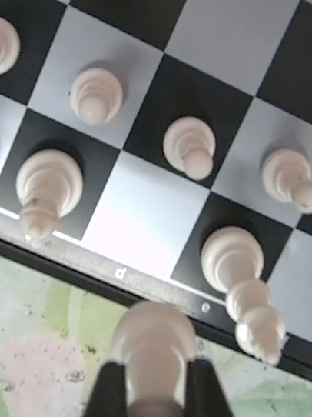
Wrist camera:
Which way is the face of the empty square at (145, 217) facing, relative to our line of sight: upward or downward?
Downward.
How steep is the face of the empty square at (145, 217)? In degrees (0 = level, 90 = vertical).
0 degrees.
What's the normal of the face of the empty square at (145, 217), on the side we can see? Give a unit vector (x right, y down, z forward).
(0.08, 0.39, -0.92)
